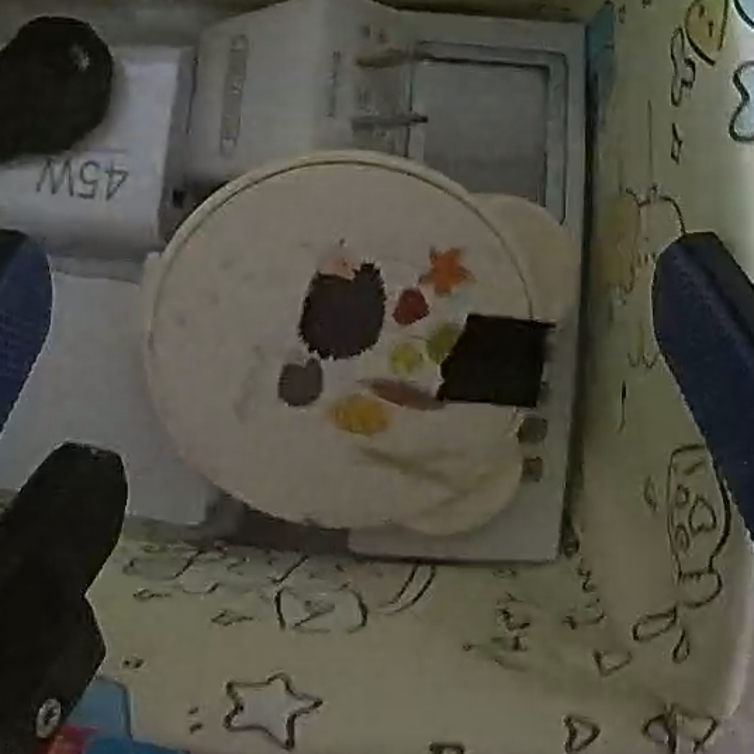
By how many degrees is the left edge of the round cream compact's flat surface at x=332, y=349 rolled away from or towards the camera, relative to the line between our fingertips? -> towards by 2°
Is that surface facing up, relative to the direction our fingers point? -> yes
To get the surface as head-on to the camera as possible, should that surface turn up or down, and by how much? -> turn it up by 7°
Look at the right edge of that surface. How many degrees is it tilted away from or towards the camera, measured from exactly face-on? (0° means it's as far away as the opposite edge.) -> away by 1°
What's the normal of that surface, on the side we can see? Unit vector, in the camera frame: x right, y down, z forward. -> x=0.06, y=0.15, z=-0.99
